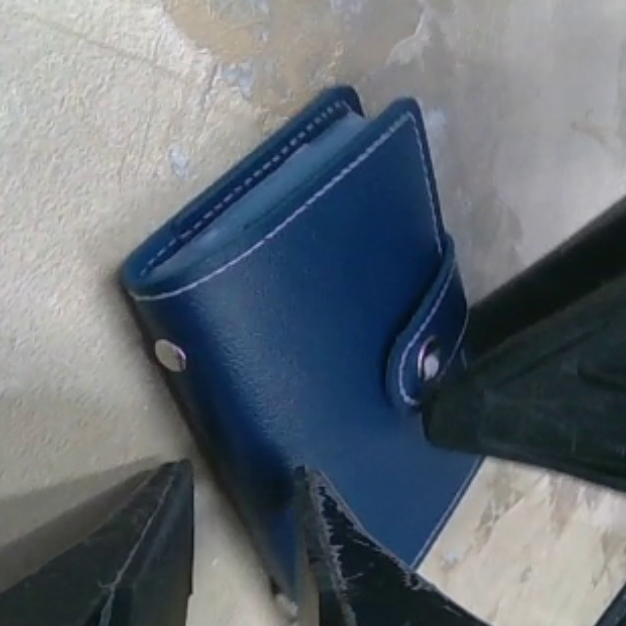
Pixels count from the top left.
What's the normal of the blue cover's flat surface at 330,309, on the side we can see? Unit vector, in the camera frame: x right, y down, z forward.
[0.74, 0.13, -0.66]
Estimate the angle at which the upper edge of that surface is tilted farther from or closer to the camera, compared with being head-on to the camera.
11° closer to the camera
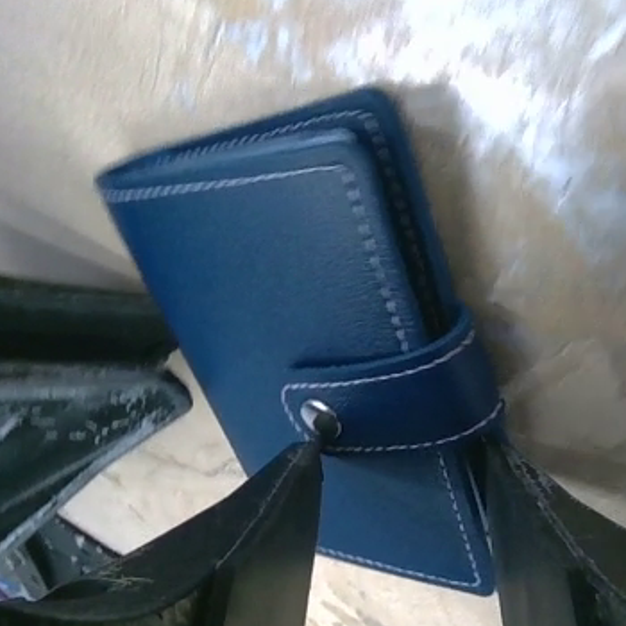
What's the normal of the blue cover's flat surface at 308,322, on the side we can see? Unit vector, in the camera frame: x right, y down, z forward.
[-0.58, 0.48, -0.66]
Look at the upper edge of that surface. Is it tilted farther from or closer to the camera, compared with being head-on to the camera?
closer to the camera
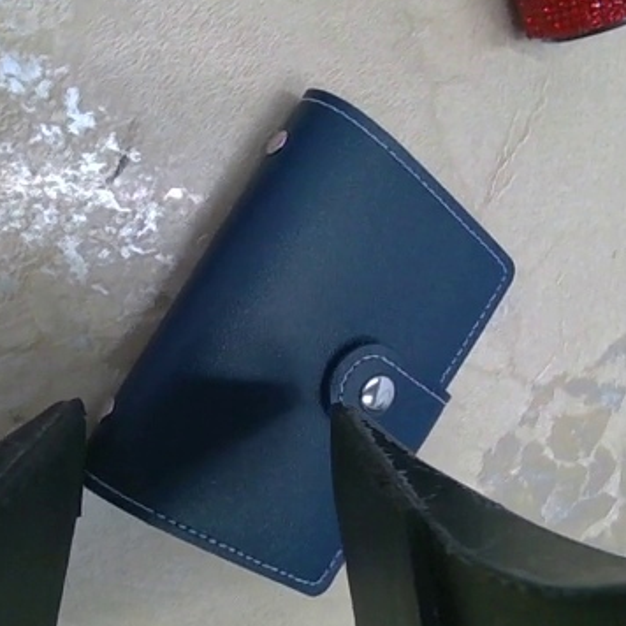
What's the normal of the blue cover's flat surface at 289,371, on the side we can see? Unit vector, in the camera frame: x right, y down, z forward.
[0.48, 0.22, -0.85]
